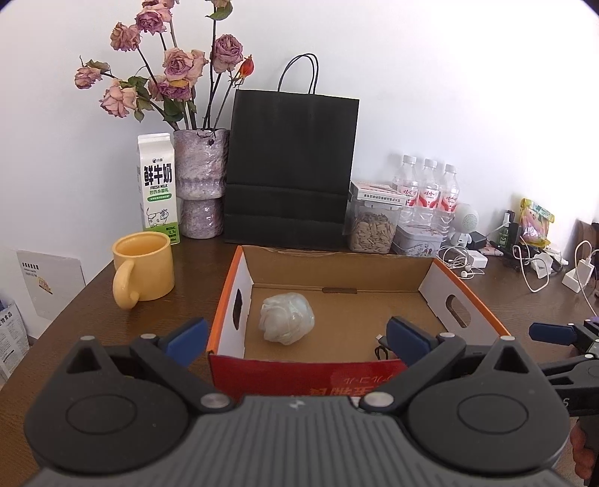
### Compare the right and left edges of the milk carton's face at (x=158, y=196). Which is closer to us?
The left edge

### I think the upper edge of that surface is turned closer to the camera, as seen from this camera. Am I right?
Yes

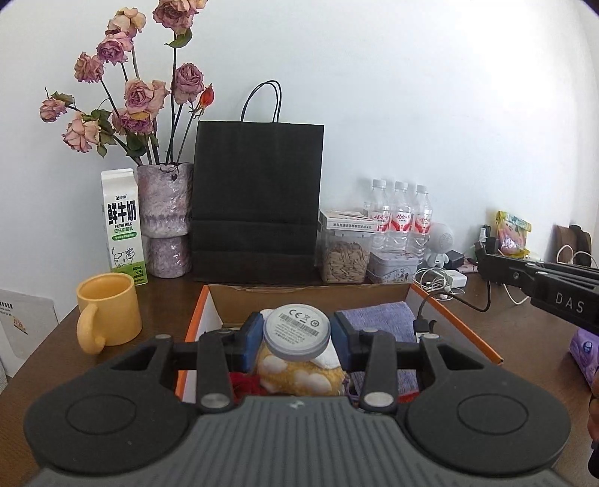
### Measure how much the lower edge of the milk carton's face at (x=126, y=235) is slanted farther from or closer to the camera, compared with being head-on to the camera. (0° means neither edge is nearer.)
11 deg farther from the camera

